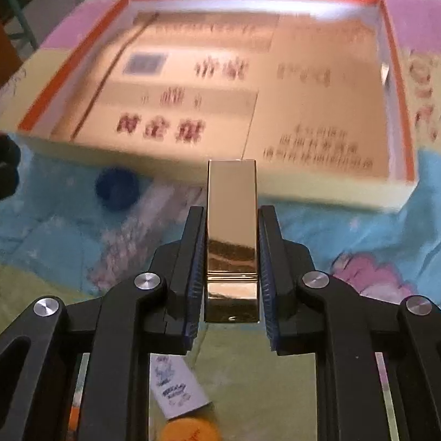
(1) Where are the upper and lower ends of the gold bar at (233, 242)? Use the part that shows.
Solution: (231, 160) and (235, 323)
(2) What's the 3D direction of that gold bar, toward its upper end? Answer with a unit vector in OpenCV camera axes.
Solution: [0.00, -0.92, 0.39]
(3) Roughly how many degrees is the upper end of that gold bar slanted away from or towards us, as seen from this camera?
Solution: 21° away
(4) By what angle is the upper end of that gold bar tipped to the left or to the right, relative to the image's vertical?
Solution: 1° left
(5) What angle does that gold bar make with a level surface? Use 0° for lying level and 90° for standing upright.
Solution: 2°
